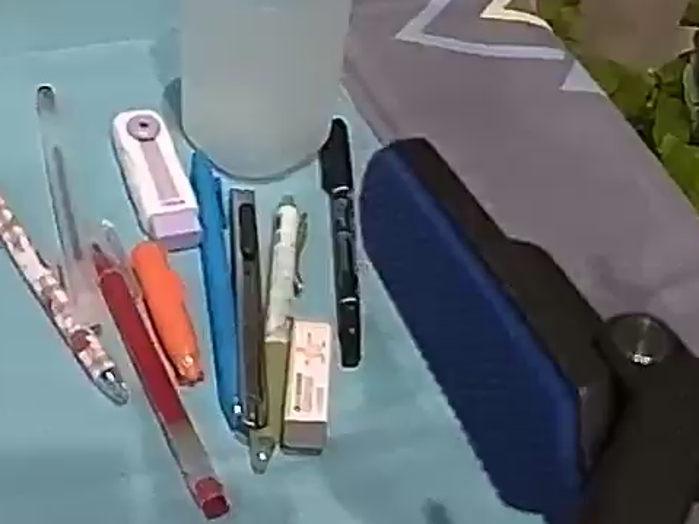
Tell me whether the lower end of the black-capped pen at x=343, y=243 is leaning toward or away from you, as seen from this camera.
toward

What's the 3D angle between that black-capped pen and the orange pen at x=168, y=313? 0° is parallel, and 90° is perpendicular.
22 deg

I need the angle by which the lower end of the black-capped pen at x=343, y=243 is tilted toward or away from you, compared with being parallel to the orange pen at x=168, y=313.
10 deg toward

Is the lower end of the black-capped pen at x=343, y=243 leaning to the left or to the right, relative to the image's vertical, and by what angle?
4 deg right

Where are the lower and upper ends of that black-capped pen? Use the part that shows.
x=351, y=367 and x=332, y=119

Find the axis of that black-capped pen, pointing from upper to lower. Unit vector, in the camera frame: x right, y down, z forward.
x=0.09, y=0.80, z=-0.60

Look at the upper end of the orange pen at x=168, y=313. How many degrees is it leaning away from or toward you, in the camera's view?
29 deg away

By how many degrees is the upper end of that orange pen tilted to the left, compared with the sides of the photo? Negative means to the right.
20

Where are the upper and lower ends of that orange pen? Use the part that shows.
x=143, y=241 and x=194, y=384

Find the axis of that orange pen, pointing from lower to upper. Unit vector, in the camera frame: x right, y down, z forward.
x=-0.43, y=-0.78, z=0.45

